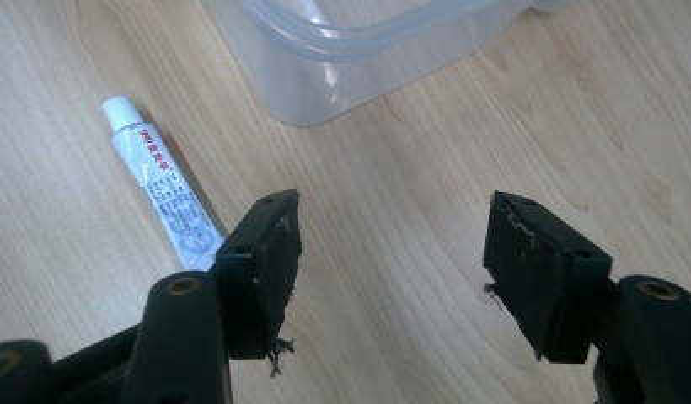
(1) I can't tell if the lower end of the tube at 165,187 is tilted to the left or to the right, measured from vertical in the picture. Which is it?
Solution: Right
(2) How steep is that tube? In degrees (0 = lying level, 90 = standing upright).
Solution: 5 deg
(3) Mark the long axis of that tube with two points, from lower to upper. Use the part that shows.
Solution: 213,265 and 110,98
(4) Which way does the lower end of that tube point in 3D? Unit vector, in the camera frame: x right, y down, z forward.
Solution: x=0.49, y=0.87, z=0.08
